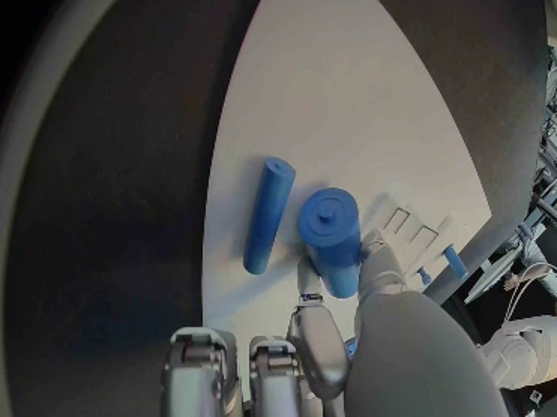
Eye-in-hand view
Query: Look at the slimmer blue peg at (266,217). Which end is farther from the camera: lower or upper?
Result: The lower end.
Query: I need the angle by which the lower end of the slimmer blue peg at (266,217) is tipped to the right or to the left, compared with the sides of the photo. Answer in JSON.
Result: {"direction": "left", "degrees": 17}
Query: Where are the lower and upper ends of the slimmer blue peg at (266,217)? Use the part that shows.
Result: (251,273) and (285,162)
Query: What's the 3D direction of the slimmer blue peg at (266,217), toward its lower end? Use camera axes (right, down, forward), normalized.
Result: (-0.33, 0.79, 0.51)
